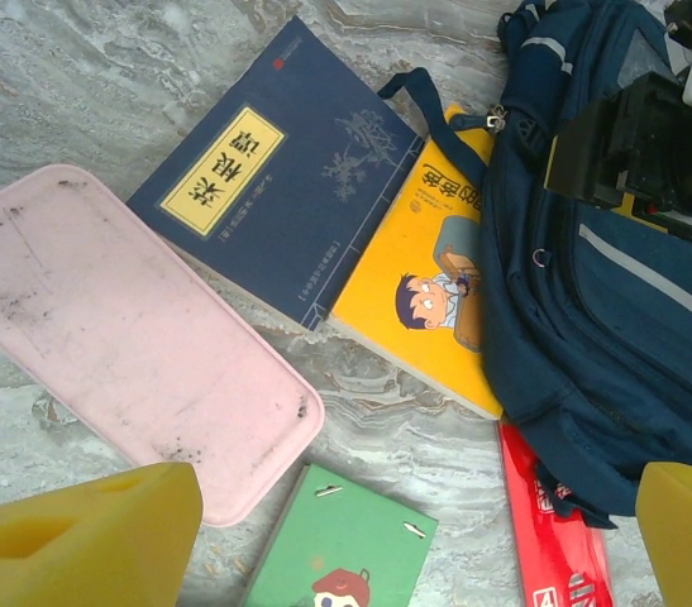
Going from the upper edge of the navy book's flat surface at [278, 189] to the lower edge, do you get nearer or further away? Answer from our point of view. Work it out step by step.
Normal (right, down, forward): (0.35, -0.22, -0.91)
Result: Nearer.
